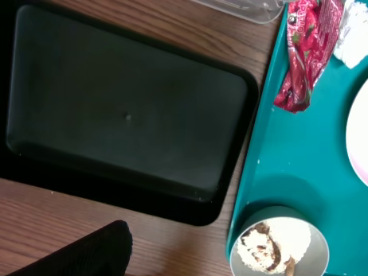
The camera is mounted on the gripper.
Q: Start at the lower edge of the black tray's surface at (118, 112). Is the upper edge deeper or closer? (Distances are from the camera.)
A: Closer
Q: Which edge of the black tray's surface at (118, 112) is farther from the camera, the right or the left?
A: Left
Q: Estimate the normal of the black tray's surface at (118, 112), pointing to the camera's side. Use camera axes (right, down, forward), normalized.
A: x=-0.19, y=0.27, z=-0.94
